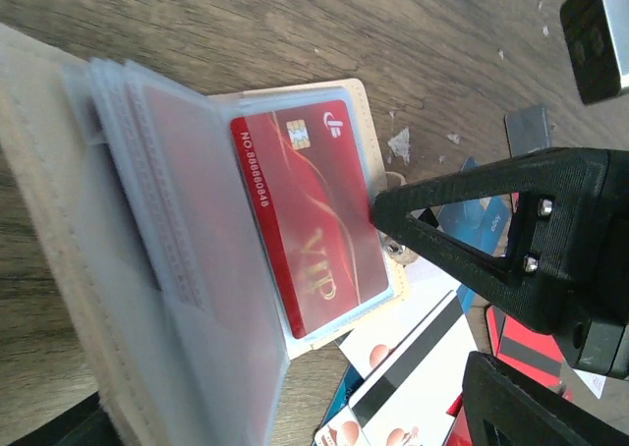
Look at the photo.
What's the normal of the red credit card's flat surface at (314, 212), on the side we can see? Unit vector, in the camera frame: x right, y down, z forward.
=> x=0.58, y=-0.02, z=-0.82
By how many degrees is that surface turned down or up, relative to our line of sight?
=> 3° up
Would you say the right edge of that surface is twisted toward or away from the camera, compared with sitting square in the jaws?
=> away
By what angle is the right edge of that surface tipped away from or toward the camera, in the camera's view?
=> 35° away
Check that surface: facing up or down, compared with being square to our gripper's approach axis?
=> up
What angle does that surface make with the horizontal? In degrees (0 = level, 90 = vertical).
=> 2°
